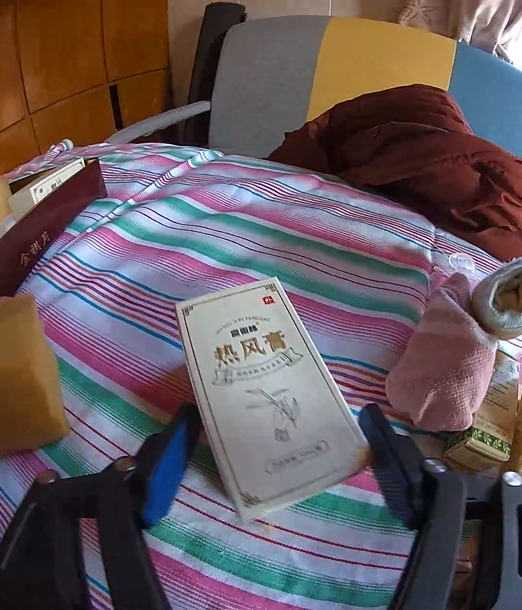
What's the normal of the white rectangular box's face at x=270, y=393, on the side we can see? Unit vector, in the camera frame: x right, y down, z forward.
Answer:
x=-0.02, y=-0.63, z=-0.77
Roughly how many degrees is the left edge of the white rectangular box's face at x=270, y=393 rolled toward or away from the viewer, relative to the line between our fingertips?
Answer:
1 deg toward
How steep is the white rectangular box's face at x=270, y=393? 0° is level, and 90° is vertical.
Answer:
2 deg
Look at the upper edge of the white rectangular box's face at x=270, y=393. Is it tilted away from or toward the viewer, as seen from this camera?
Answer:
Away
